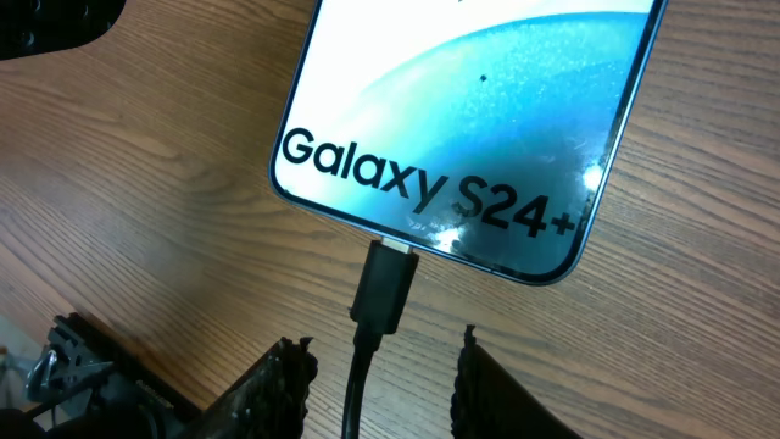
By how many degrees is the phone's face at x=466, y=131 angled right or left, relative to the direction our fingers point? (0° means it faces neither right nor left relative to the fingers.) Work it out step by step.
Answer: Normal (right, down, forward): x=-0.27, y=-0.05, z=-0.96
Fingers: x=0.00, y=-0.42, z=0.91
Result: 18° left
